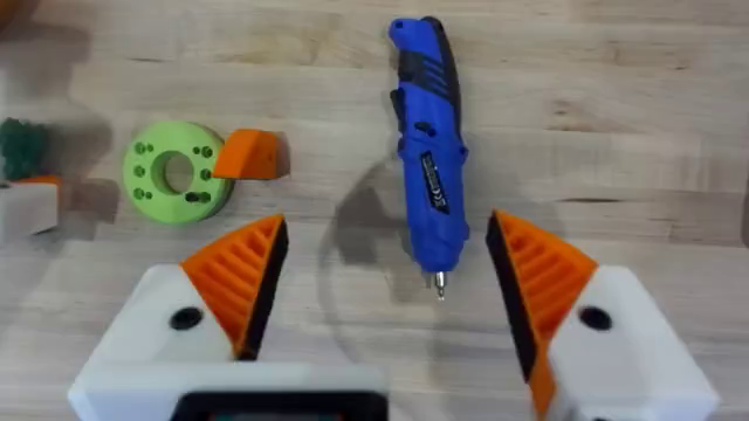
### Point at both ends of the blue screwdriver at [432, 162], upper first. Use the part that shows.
[425, 15] and [440, 299]

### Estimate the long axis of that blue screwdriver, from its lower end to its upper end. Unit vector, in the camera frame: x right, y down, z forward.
[-0.05, -1.00, -0.02]

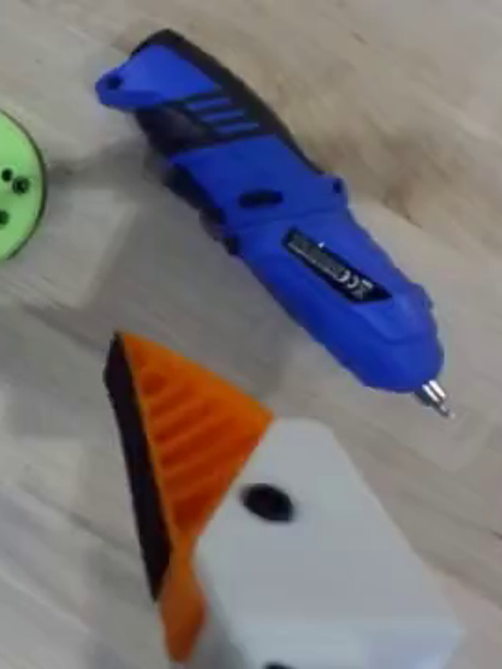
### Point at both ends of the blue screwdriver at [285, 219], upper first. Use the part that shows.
[145, 39] and [440, 420]

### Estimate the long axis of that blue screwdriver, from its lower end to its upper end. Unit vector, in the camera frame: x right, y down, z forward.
[-0.55, -0.79, -0.26]

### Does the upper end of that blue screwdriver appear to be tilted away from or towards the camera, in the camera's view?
Towards.

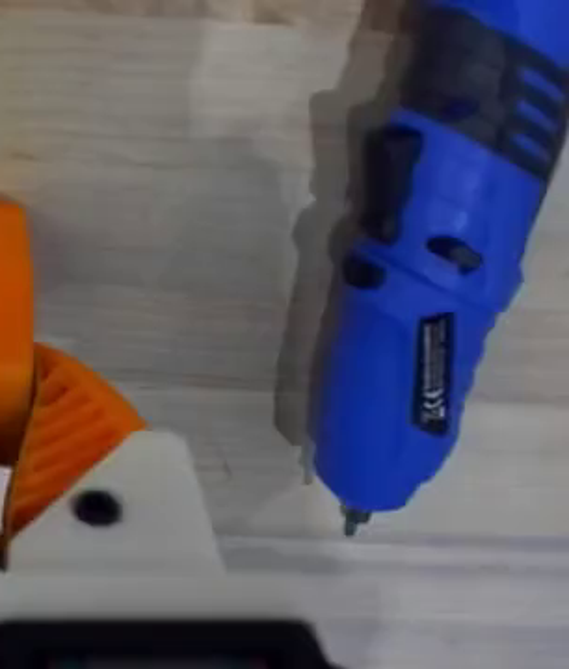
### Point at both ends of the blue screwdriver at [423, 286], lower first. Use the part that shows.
[344, 533] and [515, 1]

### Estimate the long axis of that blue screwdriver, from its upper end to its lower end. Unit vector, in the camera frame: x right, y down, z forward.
[-0.17, 0.86, 0.49]

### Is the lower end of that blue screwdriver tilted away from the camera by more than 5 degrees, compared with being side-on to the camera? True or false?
True.

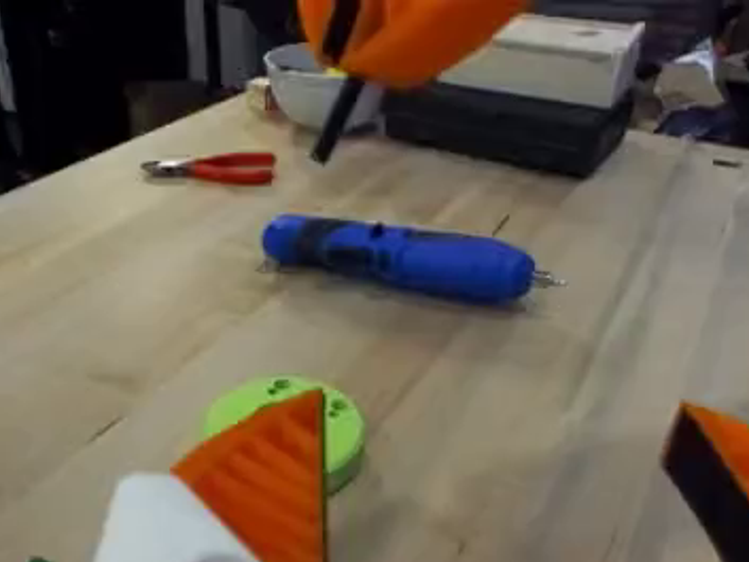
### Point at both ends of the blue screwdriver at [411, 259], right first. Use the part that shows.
[565, 285] and [263, 234]

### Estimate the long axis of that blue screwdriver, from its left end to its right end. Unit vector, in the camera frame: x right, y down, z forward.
[0.95, 0.17, -0.27]

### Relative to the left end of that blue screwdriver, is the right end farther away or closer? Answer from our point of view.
Closer.

